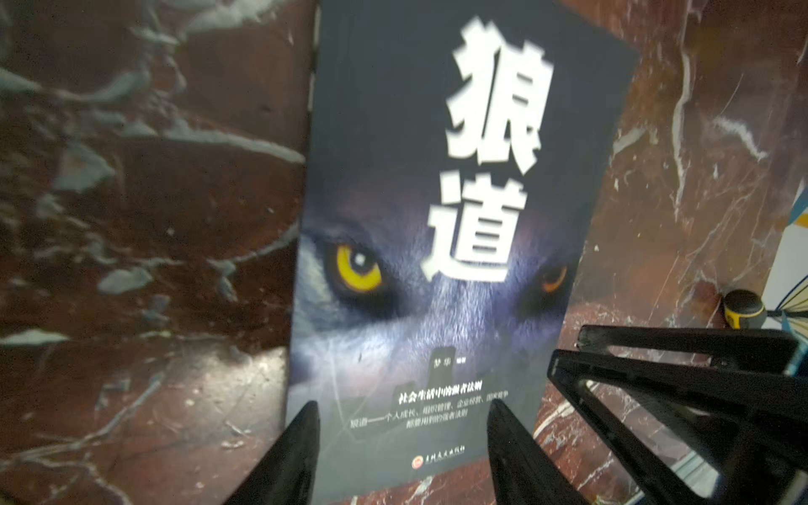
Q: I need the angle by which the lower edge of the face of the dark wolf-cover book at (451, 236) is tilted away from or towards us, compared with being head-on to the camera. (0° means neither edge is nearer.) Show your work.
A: Normal (right, down, forward): x=0.39, y=0.24, z=-0.89
Result: 13 degrees away
